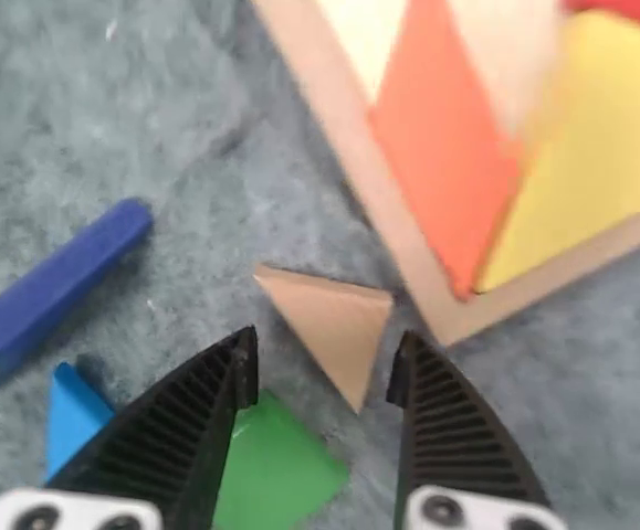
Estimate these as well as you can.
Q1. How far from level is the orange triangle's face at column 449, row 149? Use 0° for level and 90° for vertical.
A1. 4 deg.

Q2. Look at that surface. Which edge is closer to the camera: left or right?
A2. The left edge.

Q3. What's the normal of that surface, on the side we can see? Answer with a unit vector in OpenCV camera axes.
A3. [0.20, 0.25, -0.95]

